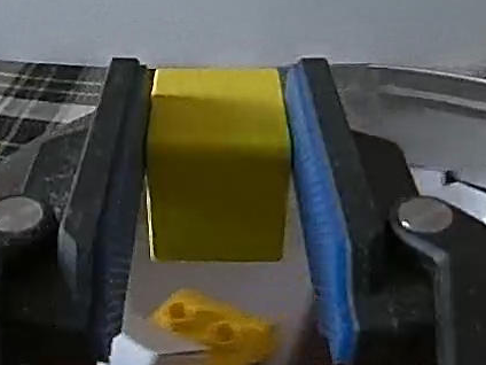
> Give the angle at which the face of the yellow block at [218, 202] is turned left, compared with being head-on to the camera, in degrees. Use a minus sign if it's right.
0
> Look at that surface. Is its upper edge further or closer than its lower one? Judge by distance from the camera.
closer
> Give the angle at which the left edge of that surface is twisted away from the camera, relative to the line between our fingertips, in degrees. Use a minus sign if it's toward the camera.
1
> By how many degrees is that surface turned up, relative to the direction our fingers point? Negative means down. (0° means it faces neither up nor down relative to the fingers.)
-5
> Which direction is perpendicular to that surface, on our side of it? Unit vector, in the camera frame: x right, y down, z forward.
[0.03, 0.68, -0.73]
